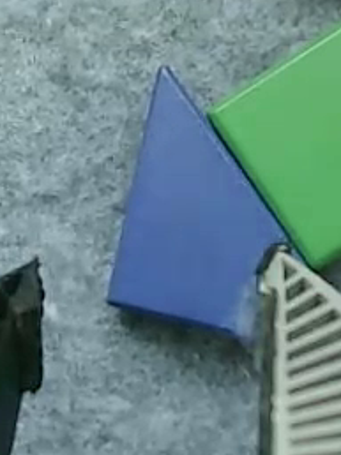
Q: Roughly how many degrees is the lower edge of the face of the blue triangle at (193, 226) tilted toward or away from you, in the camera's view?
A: toward by 4°
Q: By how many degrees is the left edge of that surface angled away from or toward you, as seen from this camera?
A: away by 7°
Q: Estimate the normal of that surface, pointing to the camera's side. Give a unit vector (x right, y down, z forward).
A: (-0.15, -0.07, -0.99)
